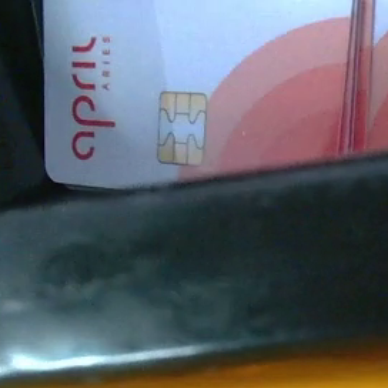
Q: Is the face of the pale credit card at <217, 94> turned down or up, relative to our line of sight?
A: up
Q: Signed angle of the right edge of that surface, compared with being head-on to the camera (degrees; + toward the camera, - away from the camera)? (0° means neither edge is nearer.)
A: 17
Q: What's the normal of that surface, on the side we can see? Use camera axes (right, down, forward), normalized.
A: (-0.34, -0.08, -0.94)
